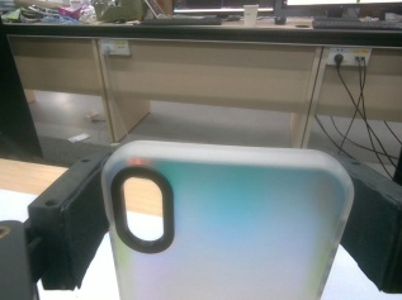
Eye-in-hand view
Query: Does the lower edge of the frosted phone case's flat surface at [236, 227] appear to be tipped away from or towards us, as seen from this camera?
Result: away from us
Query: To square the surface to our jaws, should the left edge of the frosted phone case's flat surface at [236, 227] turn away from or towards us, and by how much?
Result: turn it 5 deg towards us
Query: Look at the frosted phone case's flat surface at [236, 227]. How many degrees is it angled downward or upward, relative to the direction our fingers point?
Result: 4 deg downward
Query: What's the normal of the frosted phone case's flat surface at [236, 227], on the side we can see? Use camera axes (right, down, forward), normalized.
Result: x=-0.04, y=0.38, z=-0.92
